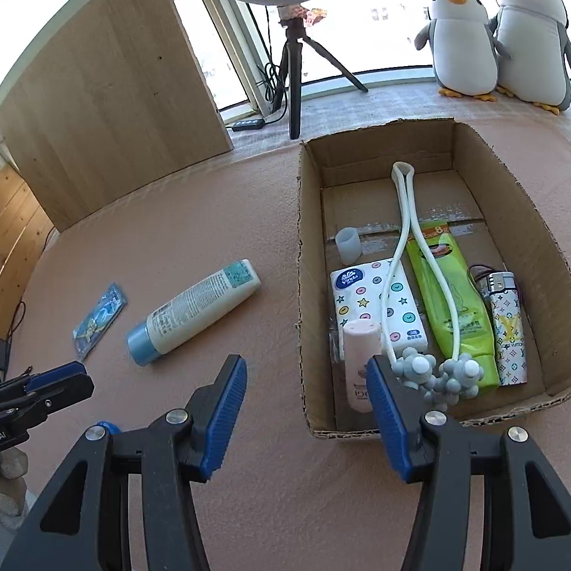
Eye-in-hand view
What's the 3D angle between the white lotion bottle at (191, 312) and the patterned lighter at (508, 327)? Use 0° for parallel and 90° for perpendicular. 52 degrees
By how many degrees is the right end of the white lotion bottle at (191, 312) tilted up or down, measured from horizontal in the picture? up by 35 degrees
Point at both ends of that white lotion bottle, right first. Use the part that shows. (254, 269) and (130, 355)
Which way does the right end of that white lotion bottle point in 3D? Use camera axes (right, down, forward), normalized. x=0.83, y=-0.55, z=0.06
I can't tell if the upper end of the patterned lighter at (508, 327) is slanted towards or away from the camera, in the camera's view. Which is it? away from the camera
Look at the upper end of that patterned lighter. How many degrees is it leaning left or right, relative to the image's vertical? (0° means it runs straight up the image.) left by 7 degrees
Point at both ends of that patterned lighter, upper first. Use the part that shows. (498, 271) and (512, 385)
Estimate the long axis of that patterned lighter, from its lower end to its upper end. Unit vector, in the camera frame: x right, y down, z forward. x=0.11, y=-0.91, z=0.40
